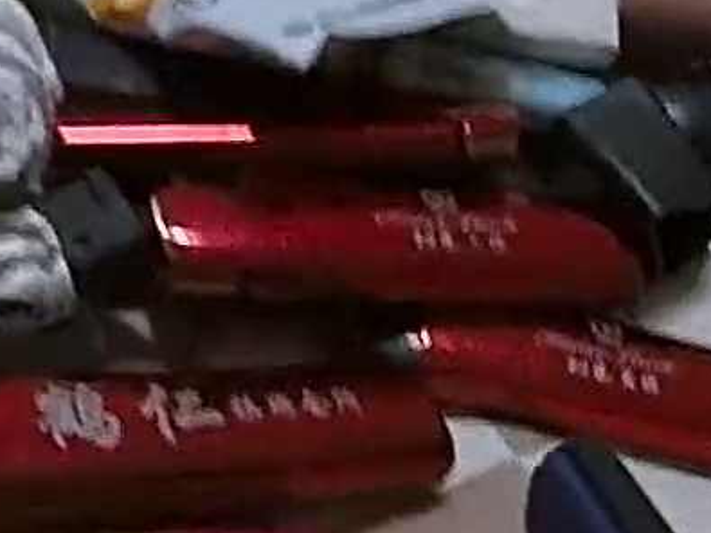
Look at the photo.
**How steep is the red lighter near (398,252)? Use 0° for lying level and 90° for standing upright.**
1 degree.

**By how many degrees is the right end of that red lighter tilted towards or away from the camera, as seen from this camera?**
Away by 25 degrees.

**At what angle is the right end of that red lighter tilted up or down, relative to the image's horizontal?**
Down by 2 degrees.

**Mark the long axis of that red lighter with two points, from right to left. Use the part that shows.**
(646,259) and (149,242)

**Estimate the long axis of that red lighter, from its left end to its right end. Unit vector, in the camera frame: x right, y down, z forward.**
(0.93, 0.03, 0.36)

